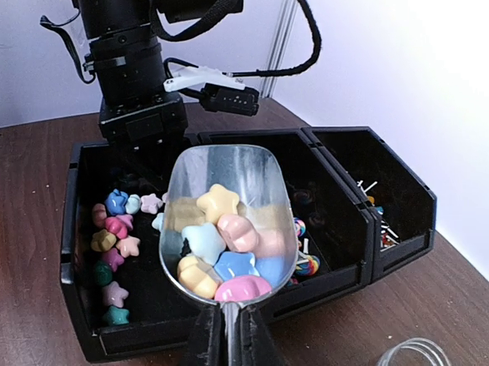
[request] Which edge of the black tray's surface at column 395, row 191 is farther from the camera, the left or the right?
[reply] Left.
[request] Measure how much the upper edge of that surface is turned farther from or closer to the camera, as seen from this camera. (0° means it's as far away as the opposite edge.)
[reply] Closer by 6°.
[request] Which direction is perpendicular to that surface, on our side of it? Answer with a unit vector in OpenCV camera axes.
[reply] x=-0.89, y=0.06, z=-0.45
